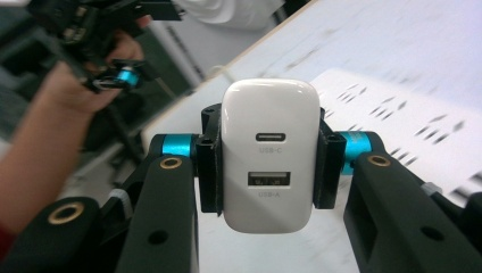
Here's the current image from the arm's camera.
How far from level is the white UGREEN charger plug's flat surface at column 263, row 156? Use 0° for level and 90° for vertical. 65°
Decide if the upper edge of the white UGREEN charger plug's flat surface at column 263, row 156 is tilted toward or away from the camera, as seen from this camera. toward
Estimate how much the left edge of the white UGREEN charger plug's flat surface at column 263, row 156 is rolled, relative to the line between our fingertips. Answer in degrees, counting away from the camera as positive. 5
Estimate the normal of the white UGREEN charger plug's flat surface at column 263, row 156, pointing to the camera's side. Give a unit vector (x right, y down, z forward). (-0.08, 0.18, -0.98)
